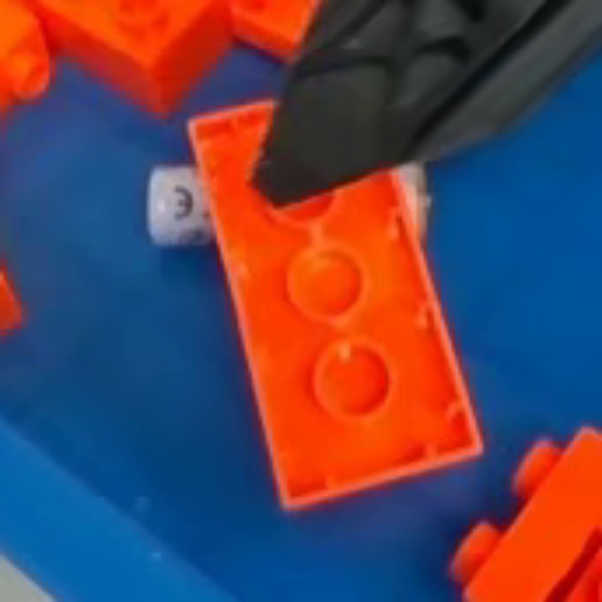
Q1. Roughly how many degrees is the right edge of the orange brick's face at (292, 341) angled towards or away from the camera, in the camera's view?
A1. 5° towards the camera

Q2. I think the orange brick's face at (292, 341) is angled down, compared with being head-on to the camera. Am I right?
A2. no

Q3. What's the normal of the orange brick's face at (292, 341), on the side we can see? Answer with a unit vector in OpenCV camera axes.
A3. x=-0.08, y=-0.24, z=-0.97

